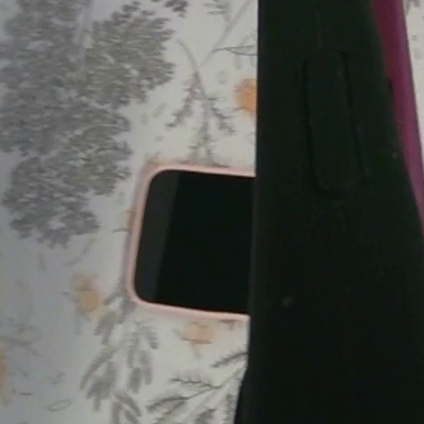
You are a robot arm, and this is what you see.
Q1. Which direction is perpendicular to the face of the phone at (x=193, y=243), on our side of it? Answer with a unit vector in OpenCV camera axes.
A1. (-0.29, -0.13, -0.95)

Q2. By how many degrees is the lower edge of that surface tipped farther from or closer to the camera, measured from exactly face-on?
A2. closer to the camera by 5 degrees

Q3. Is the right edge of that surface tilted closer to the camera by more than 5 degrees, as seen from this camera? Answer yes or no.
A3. yes

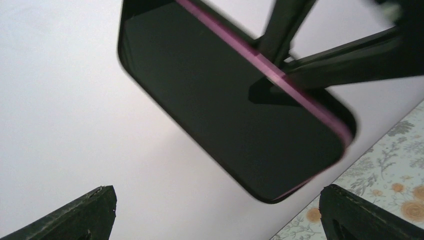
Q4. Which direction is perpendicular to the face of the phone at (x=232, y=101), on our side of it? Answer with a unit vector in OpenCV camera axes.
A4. (-0.55, 0.43, -0.72)

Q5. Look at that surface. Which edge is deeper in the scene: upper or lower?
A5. the lower edge

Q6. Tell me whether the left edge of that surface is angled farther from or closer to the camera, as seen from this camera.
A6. farther from the camera

